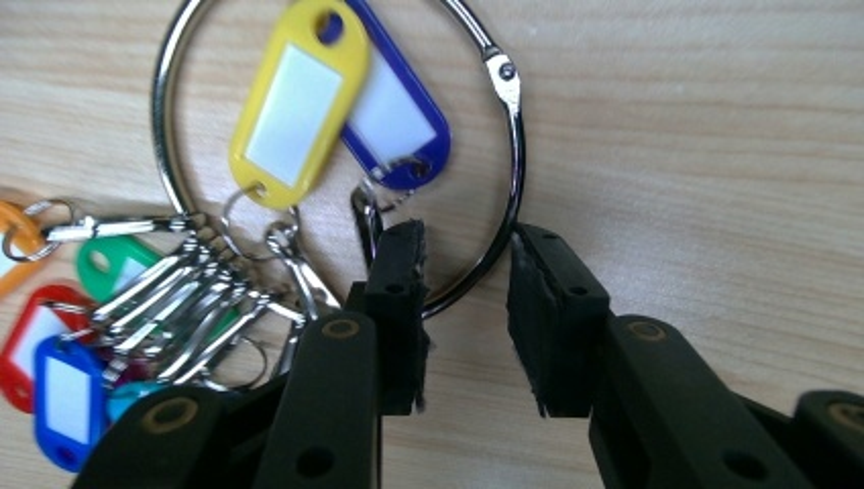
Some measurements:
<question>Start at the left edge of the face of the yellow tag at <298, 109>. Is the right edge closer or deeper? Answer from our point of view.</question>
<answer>Closer.</answer>
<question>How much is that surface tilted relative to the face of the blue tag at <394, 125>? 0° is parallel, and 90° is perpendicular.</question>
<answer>2°.</answer>
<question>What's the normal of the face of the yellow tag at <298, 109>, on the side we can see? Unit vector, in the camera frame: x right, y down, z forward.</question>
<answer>(-0.09, 0.35, -0.93)</answer>
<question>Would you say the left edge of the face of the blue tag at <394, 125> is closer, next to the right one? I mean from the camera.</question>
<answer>No.</answer>
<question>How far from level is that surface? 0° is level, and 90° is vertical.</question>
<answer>2°.</answer>
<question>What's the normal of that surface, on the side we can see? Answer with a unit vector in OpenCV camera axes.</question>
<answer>(-0.11, 0.32, -0.94)</answer>
